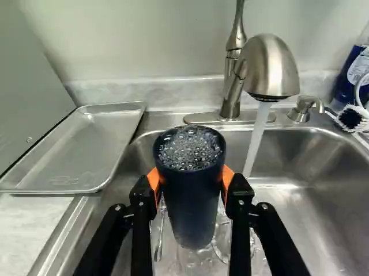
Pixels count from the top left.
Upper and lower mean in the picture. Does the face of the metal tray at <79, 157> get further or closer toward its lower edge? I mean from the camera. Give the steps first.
Normal (right, down, forward): x=-0.11, y=-0.78, z=-0.61
Result: Closer.

